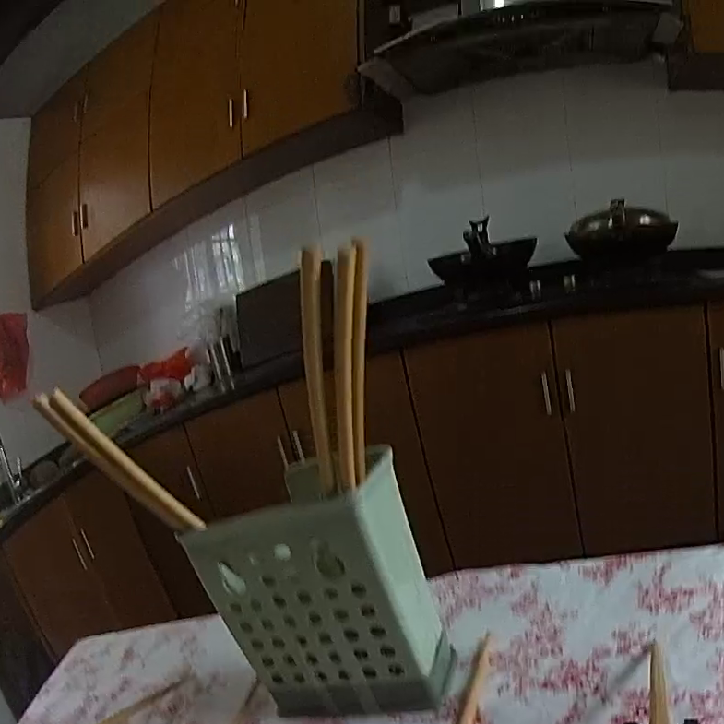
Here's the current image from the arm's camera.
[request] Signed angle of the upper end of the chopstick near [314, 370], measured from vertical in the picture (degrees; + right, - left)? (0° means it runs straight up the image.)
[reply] -5
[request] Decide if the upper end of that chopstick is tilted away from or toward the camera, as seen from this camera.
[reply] Toward.
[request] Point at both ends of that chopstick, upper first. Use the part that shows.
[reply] [310, 246] and [329, 494]
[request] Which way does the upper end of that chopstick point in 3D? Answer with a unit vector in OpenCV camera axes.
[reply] [-0.05, -0.83, -0.56]
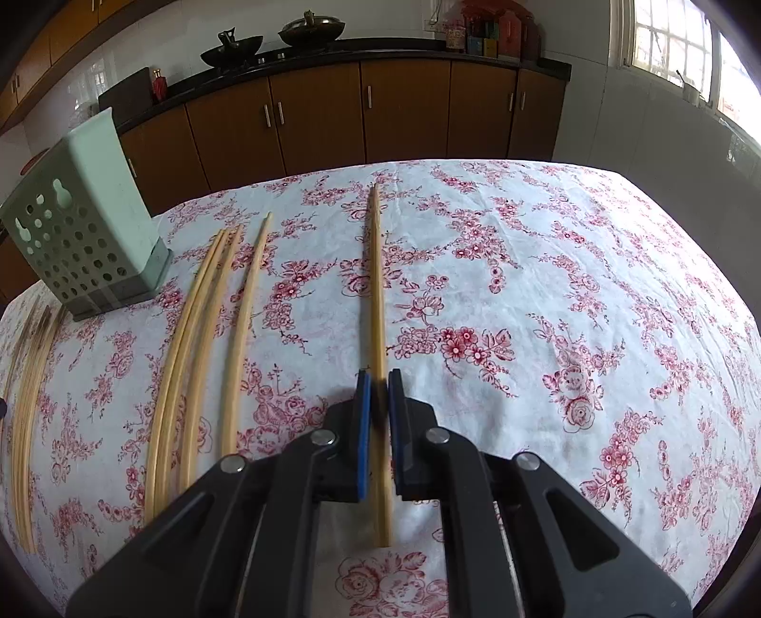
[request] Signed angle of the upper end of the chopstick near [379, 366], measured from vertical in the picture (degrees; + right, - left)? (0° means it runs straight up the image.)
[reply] -1
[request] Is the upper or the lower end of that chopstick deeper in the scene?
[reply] The upper end.
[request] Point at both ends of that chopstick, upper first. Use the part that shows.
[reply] [375, 183] and [383, 547]
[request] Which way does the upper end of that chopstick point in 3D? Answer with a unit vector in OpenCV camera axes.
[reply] [-0.02, -0.76, 0.65]
